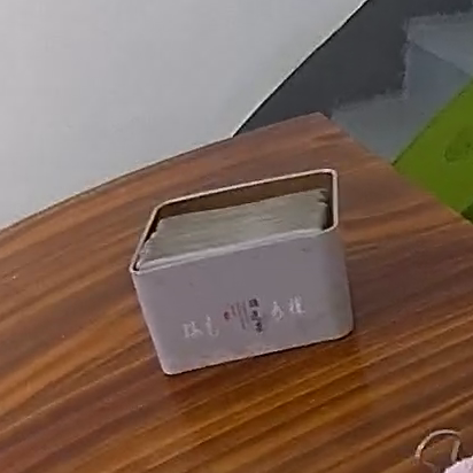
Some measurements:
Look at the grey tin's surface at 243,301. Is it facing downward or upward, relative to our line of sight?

downward

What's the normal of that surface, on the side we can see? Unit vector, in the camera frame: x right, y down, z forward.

x=-0.11, y=0.41, z=-0.91

